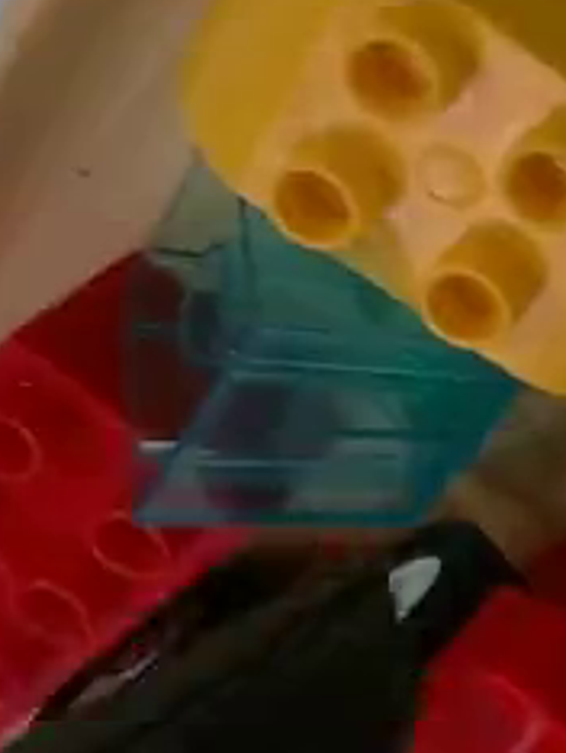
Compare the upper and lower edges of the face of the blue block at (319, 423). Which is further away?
Lower

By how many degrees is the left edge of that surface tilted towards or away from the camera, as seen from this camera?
5 deg towards

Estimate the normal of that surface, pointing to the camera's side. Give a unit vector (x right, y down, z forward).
(0.05, 0.58, -0.81)

